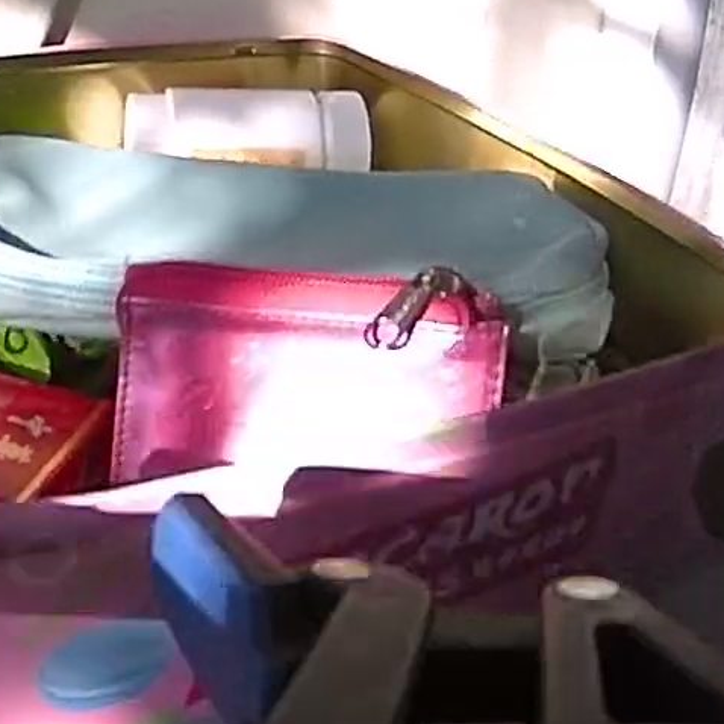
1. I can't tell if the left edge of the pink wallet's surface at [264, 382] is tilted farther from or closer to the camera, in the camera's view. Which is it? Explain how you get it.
Normal (right, down, forward): (-0.13, 0.30, -0.95)
Result: Farther
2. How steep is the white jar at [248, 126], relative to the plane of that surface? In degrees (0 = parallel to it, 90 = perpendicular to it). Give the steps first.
Ends: right [373, 133]; left [122, 121]
Axis, left to right (right, down, forward): (0.97, 0.04, 0.22)
Other normal: (-0.13, 0.30, -0.95)
Result: 19 deg
